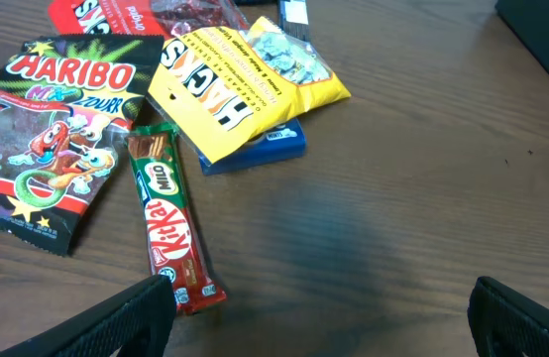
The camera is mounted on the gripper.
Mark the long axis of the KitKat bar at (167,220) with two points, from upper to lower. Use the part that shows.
(142,126) and (193,313)

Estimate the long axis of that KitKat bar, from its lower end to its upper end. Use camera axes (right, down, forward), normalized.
x=-0.37, y=-0.79, z=0.48

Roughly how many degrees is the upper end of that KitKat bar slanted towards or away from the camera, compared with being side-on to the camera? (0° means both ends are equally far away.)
Away from the camera by 31°.

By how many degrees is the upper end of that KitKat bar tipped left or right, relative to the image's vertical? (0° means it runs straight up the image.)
Left by 15°.

